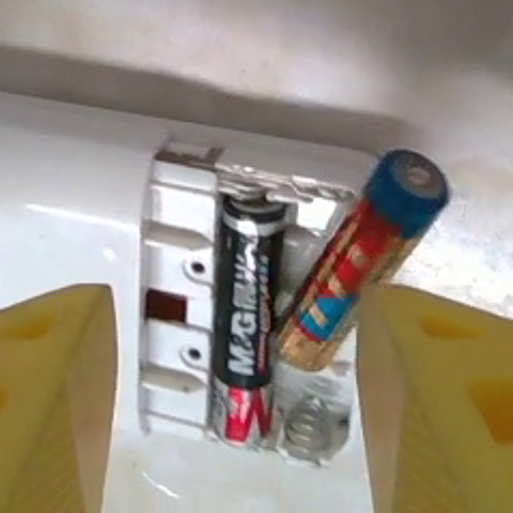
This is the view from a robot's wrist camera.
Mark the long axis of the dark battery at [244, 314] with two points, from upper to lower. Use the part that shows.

[251, 195] and [236, 445]

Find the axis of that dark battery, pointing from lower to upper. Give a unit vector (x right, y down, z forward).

(0.06, -0.86, -0.51)

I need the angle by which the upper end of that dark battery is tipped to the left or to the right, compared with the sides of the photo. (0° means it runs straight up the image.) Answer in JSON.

{"direction": "right", "degrees": 4}

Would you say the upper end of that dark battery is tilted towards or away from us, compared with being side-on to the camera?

towards

